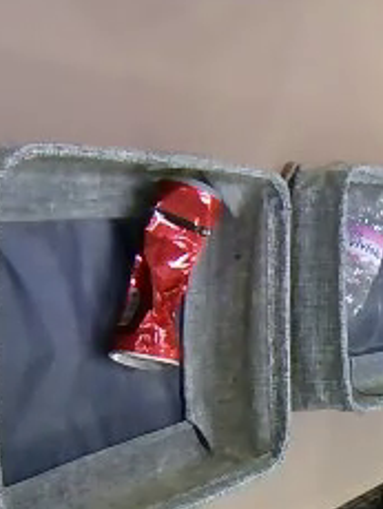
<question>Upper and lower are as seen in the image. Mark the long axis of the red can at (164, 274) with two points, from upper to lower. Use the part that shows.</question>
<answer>(195, 181) and (136, 368)</answer>
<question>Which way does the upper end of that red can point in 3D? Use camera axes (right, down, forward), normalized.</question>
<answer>(0.29, -0.94, 0.20)</answer>
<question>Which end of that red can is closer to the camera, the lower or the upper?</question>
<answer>the lower end</answer>
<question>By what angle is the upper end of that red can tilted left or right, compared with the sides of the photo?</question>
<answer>right by 18 degrees</answer>
